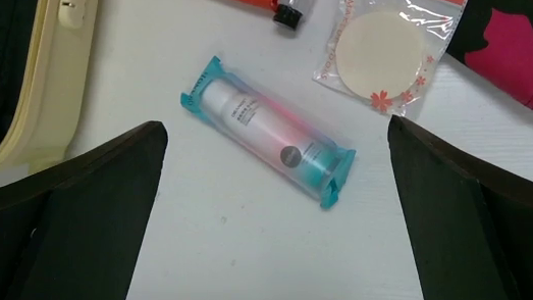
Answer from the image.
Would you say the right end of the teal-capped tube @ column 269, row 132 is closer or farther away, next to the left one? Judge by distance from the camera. closer
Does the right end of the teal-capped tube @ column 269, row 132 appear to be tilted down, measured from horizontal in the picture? yep
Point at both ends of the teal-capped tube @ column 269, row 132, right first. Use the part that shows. column 345, row 188 and column 196, row 77
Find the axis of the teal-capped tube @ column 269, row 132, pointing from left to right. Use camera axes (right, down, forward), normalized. [0.76, 0.58, -0.31]
